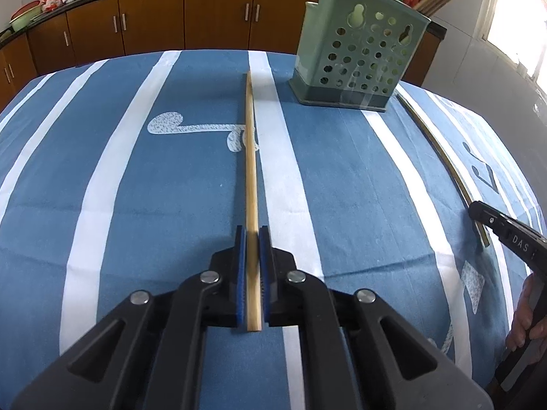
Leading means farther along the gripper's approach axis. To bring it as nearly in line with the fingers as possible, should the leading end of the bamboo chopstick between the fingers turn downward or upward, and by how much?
Turn it 37° downward.
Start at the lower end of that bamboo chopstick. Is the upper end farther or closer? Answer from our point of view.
Farther.
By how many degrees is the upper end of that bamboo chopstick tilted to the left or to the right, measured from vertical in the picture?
1° to the left.
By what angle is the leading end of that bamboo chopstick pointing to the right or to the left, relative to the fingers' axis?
1° to the left.
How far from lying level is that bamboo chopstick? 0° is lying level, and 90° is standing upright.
0°.
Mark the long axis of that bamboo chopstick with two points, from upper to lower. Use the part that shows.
(248, 71) and (254, 331)
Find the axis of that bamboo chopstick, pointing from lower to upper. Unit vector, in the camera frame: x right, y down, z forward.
(-0.07, -0.85, 0.52)
